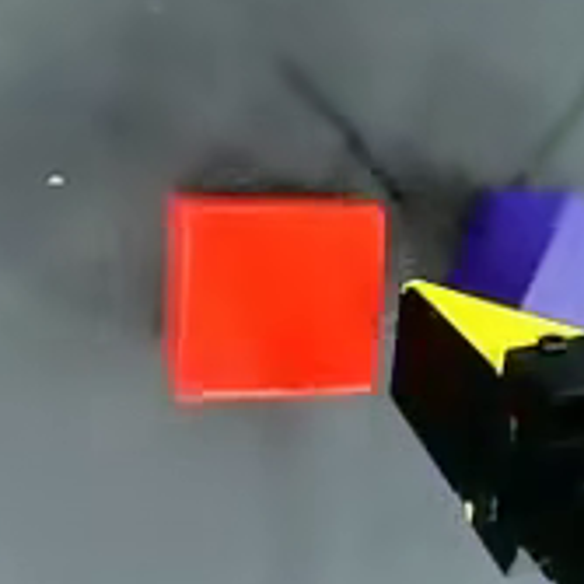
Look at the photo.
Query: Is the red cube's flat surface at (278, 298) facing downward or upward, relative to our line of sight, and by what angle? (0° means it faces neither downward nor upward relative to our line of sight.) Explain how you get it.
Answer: Normal (right, down, forward): (0.25, 0.16, -0.96)
Result: Down by 10 degrees
